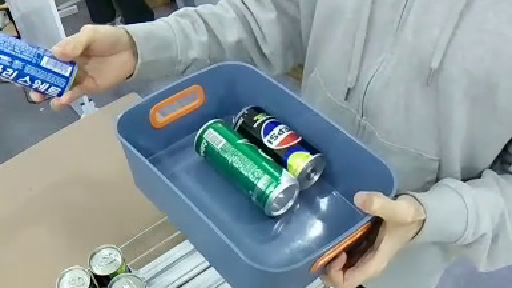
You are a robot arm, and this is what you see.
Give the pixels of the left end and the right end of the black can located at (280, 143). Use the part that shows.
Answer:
(239, 112) and (321, 175)
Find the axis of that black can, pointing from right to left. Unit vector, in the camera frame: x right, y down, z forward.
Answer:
x=-0.69, y=-0.54, z=0.48
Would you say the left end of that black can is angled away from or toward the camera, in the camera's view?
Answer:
Away
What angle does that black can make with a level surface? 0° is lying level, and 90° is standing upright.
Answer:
3°
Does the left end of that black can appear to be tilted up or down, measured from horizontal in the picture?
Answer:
Up
